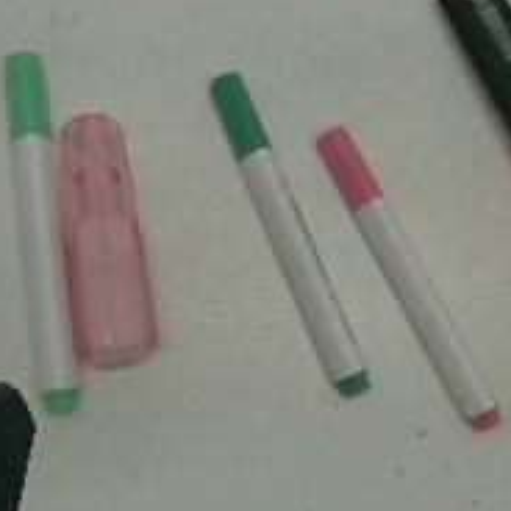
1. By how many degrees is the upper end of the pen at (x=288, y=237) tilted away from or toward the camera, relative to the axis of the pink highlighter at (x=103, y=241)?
Toward by 6 degrees.
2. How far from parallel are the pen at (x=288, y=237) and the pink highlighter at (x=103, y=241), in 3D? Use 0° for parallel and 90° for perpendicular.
15 degrees.
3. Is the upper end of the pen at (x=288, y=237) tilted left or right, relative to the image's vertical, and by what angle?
Left by 23 degrees.
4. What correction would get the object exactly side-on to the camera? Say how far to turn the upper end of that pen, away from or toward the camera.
Turn it toward the camera by 8 degrees.
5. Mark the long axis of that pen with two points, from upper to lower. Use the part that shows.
(x=221, y=75) and (x=354, y=395)
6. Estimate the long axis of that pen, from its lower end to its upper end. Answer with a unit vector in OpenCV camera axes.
x=-0.38, y=-0.92, z=0.13
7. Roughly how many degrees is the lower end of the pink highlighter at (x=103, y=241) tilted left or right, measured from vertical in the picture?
Right by 7 degrees.
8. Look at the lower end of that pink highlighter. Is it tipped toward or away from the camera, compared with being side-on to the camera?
Toward.
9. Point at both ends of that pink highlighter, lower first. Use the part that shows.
(x=118, y=366) and (x=88, y=114)
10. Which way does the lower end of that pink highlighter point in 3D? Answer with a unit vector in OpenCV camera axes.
x=0.14, y=0.96, z=-0.23
